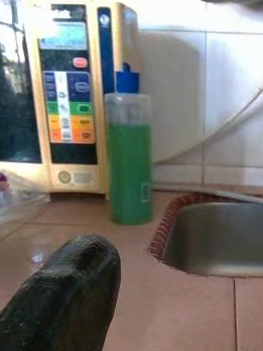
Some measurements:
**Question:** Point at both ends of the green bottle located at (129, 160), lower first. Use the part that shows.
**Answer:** (131, 224) and (127, 92)

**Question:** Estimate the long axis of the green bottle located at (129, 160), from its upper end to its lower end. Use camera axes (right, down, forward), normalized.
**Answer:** [0.02, 0.98, 0.20]

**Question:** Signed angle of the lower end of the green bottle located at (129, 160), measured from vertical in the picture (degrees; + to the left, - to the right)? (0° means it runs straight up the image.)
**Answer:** -2

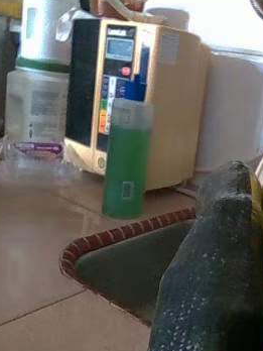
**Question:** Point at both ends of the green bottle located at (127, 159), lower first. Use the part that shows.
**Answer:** (121, 218) and (133, 100)

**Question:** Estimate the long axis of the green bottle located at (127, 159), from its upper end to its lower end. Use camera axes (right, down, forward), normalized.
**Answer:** [-0.10, 0.97, 0.24]

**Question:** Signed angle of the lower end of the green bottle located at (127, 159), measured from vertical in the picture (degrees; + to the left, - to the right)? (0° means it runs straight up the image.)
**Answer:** 6

